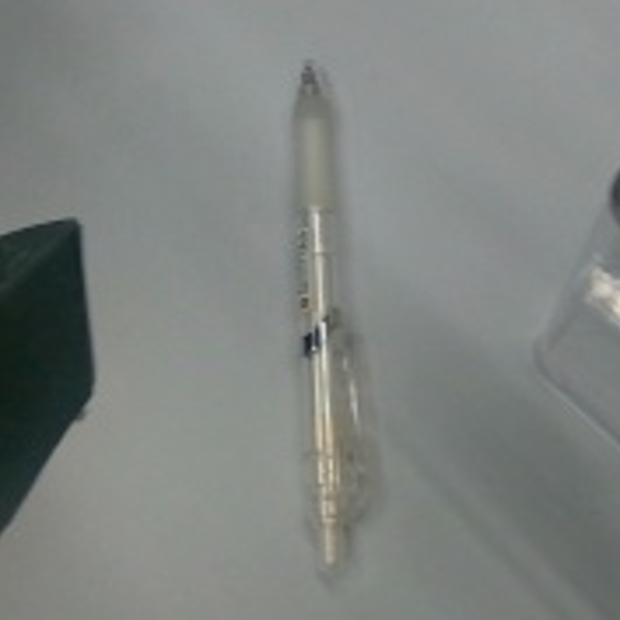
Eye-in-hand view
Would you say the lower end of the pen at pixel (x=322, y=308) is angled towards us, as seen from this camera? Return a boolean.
True

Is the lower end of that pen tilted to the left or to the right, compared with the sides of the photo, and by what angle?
To the right by 4°

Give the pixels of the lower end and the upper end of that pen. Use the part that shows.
(x=340, y=571) and (x=305, y=64)

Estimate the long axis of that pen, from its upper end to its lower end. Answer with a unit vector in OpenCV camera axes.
[0.06, 0.96, -0.28]

